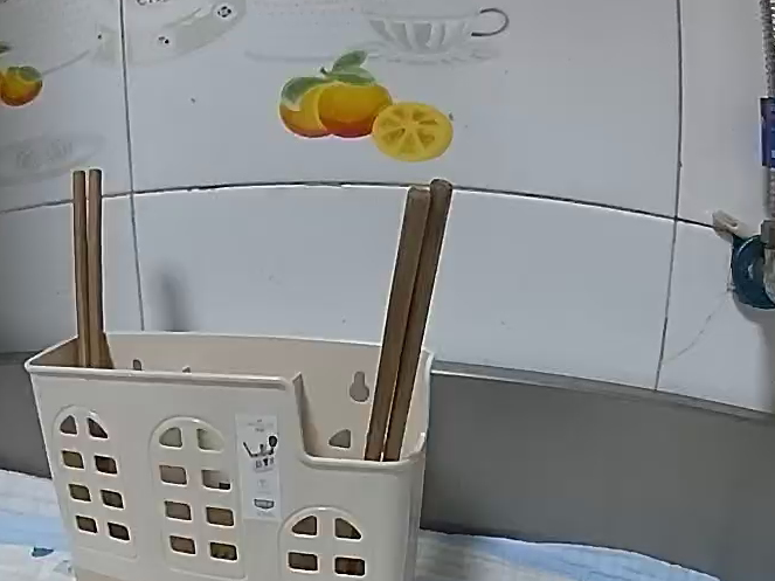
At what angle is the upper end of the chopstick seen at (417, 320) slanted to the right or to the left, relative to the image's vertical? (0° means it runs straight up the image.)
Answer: 11 degrees right
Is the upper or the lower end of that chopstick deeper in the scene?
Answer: Lower
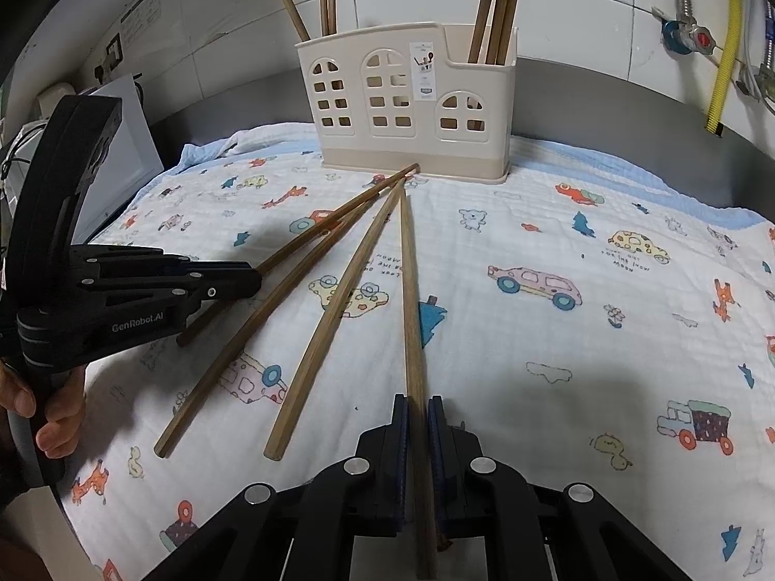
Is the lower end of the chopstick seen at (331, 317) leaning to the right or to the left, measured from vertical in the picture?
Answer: Left
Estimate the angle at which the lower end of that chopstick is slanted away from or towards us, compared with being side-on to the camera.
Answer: 43 degrees towards
